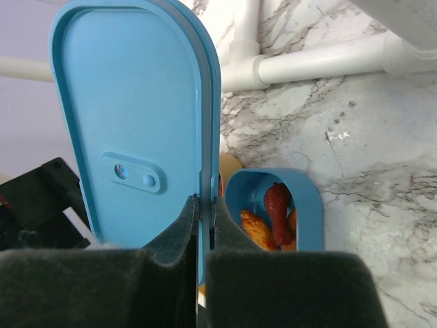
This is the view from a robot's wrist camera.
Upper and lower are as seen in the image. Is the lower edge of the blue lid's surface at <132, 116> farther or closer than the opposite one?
farther
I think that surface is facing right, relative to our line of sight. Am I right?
no
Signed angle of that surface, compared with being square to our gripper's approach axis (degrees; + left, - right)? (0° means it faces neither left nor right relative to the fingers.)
26
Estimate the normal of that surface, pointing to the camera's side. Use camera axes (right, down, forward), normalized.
(-0.41, 0.40, -0.82)
